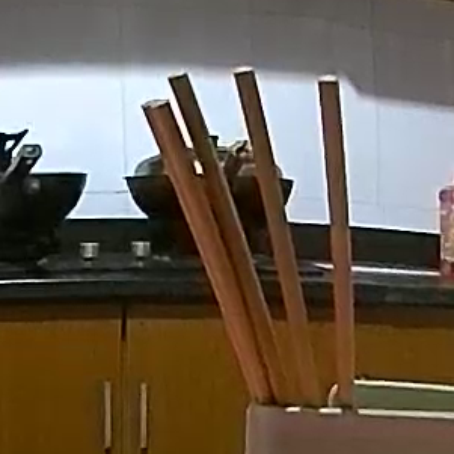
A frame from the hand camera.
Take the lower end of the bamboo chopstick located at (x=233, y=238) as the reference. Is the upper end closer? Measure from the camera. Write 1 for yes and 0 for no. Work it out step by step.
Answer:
Ends: upper (x=177, y=74); lower (x=282, y=405)
Axis, lower to upper (right, down, forward): (-0.28, -0.93, -0.24)
Result: 1
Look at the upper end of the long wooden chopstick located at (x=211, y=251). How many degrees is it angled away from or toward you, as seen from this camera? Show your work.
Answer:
Ends: upper (x=153, y=100); lower (x=264, y=404)
Axis, lower to upper (right, down, forward): (-0.30, -0.91, -0.30)
Result: 19° toward.
